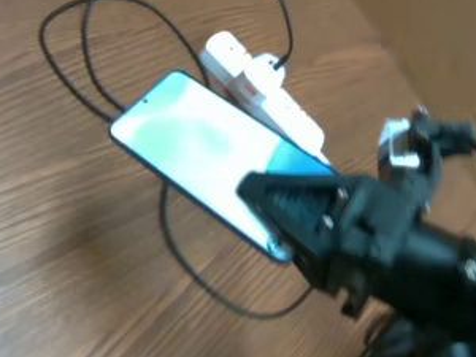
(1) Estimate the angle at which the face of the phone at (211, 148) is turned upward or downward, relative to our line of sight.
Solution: up by 30 degrees
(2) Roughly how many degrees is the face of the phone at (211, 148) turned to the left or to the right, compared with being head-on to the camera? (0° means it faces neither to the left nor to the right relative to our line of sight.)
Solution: left by 6 degrees
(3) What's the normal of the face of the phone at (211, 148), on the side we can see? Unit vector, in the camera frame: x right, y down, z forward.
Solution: x=-0.05, y=-0.45, z=-0.89
